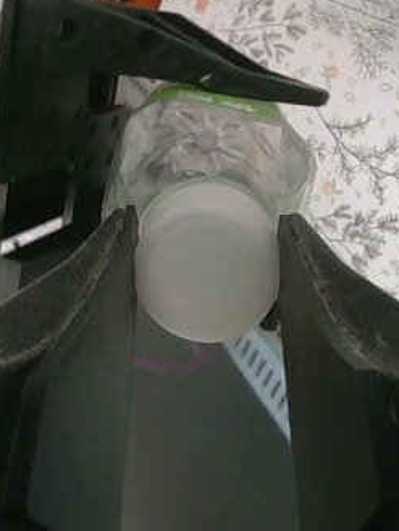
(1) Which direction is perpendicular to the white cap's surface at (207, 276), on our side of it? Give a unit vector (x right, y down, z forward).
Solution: [0.03, 0.28, -0.96]
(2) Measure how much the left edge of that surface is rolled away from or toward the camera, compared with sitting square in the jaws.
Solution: Toward the camera by 4 degrees.
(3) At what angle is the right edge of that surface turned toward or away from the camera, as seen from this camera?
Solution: Away from the camera by 3 degrees.
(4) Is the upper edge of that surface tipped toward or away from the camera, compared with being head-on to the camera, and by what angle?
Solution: Toward the camera by 17 degrees.
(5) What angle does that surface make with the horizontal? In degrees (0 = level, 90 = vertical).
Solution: 58 degrees.
